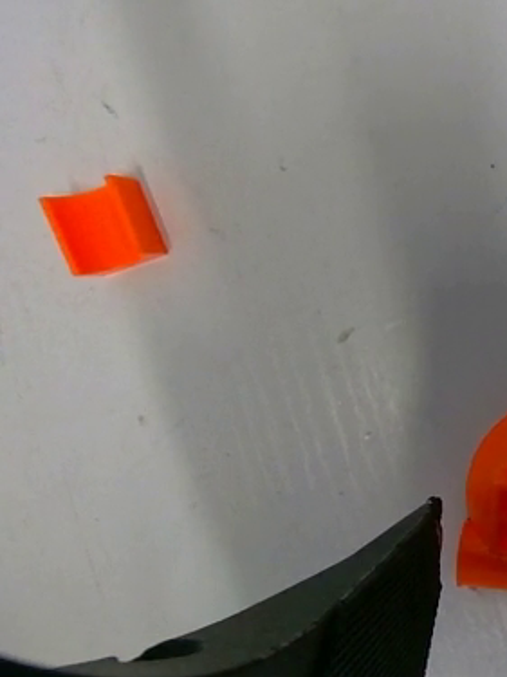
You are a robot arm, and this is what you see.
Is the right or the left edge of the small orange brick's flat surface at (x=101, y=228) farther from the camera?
Left
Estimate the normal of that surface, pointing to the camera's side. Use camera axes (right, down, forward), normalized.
x=-0.30, y=0.04, z=-0.95
